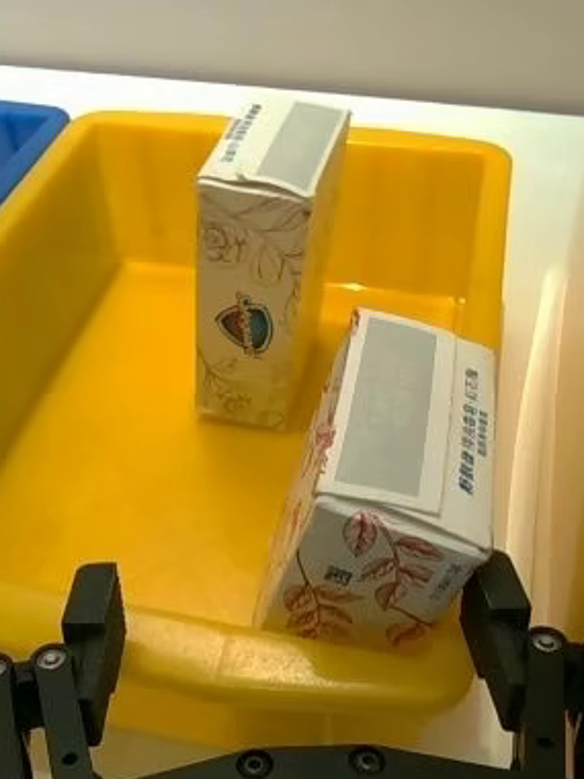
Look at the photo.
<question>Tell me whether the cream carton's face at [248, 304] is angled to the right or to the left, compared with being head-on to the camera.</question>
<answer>Left</answer>
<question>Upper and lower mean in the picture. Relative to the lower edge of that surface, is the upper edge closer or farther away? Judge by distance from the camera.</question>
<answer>Closer</answer>
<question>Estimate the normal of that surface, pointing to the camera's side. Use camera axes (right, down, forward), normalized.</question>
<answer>x=-0.20, y=0.69, z=-0.69</answer>
